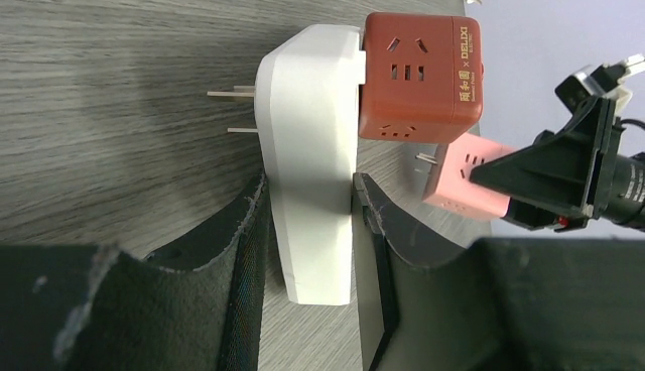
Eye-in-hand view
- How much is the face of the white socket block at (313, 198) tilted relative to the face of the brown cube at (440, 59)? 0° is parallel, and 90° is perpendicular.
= 51°
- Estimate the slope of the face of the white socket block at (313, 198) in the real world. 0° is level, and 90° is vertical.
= 71°
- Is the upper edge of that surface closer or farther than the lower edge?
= closer
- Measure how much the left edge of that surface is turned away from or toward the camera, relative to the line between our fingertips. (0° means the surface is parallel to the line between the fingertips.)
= 4° away
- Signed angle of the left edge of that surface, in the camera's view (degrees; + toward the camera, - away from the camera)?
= -7
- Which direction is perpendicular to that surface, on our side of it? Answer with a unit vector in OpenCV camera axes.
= (-0.06, 0.69, -0.72)
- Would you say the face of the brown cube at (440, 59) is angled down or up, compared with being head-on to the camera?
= up
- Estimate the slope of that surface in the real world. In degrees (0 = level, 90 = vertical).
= 58°
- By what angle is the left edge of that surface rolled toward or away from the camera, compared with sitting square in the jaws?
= 1° away
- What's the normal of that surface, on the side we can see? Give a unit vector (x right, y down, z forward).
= (-0.01, -0.14, -0.99)
